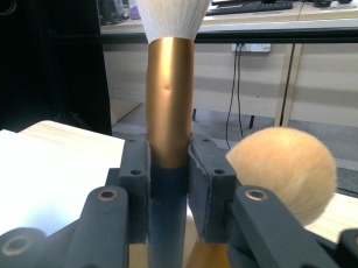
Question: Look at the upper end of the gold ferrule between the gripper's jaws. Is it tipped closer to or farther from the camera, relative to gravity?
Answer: Farther

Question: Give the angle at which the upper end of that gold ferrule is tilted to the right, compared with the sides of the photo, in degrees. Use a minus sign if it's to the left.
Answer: 3

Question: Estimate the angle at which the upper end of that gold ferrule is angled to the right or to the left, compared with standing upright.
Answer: 8 deg right

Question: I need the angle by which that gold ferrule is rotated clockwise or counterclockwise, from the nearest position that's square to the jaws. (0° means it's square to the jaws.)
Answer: 2 deg CW

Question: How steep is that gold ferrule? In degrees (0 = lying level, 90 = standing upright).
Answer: 64 deg

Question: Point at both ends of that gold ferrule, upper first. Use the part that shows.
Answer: x=172, y=37 and x=166, y=167

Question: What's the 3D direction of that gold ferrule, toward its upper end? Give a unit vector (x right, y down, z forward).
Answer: (0.05, -0.99, -0.11)

